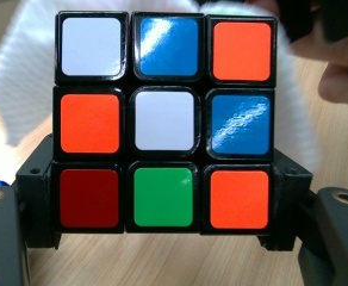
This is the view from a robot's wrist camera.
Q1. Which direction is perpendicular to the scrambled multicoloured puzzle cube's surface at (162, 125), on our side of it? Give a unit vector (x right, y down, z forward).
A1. (0.14, 0.14, -0.98)

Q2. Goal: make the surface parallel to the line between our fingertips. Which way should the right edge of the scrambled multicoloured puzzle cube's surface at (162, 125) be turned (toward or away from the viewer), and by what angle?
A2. turn it 3° away from the viewer

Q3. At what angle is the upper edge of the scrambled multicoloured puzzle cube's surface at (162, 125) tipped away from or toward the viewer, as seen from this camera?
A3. 4° toward the viewer

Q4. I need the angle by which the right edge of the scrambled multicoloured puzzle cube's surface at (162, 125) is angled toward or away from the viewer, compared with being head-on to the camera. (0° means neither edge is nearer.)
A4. 6° away from the viewer

